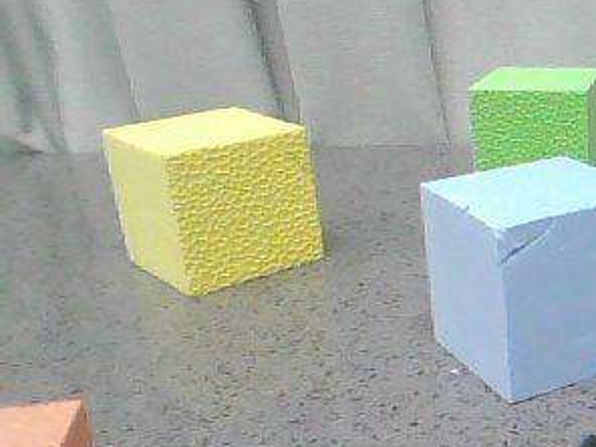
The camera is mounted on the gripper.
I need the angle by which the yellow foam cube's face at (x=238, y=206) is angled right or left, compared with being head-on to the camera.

Right by 26 degrees.

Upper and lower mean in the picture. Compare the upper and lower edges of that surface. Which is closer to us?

The upper edge.

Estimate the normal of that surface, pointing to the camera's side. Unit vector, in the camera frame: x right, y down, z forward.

(0.47, 0.22, -0.85)

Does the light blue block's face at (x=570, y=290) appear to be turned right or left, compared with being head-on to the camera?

Right.

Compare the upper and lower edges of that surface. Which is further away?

The lower edge.

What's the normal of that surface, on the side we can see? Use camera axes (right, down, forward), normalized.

(0.29, 0.25, -0.92)

